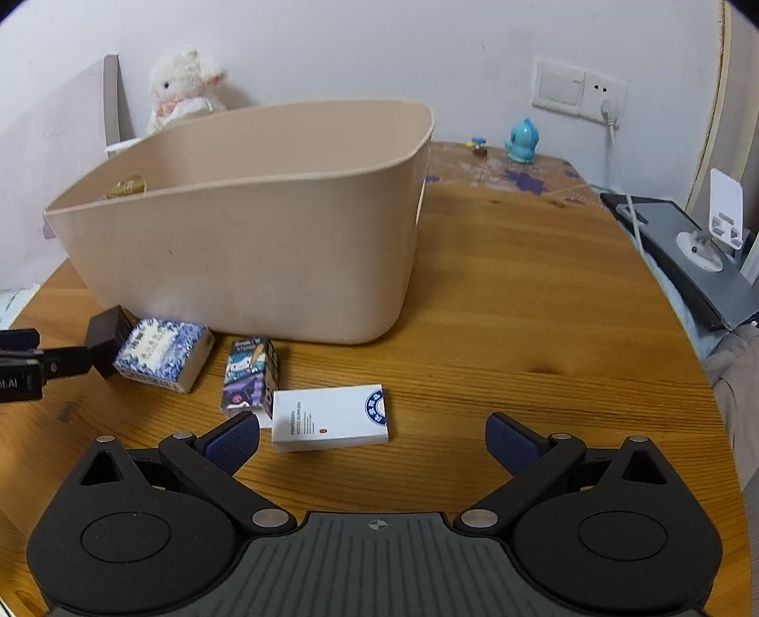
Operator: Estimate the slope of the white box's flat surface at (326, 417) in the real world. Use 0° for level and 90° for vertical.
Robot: 6 deg.
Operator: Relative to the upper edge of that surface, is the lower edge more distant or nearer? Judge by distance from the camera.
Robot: Nearer.
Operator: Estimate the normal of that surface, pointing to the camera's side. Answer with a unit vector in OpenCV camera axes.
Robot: [-0.01, -0.65, -0.76]
